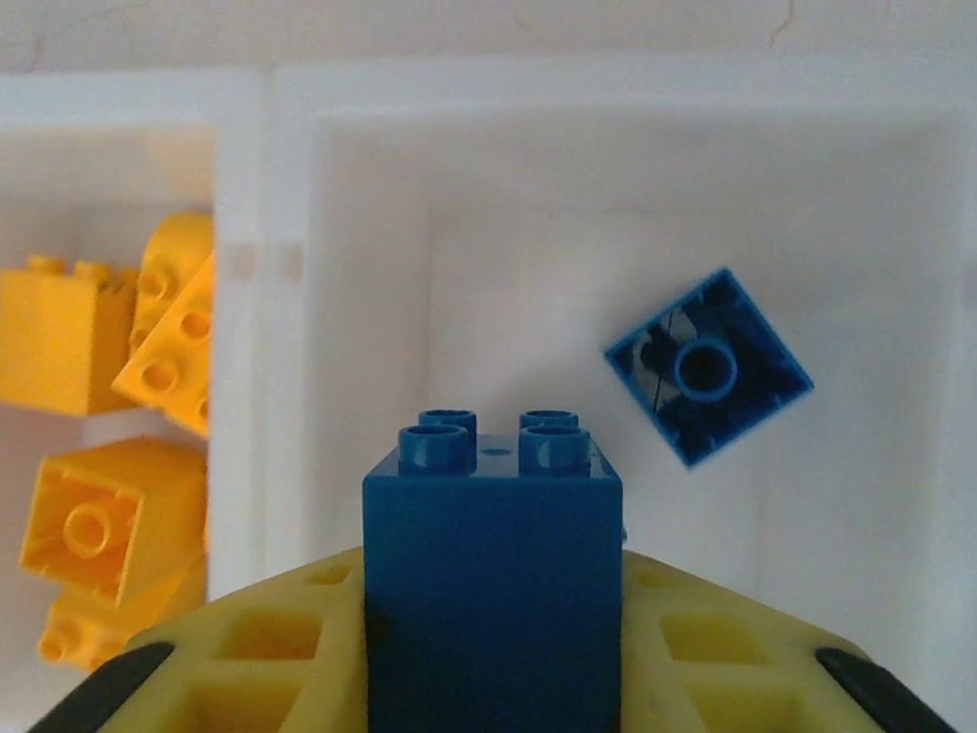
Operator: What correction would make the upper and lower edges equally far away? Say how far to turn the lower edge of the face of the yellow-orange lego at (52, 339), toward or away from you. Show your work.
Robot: Normal (right, down, forward): x=-0.09, y=0.04, z=-0.99
Result: turn it toward me by 1°
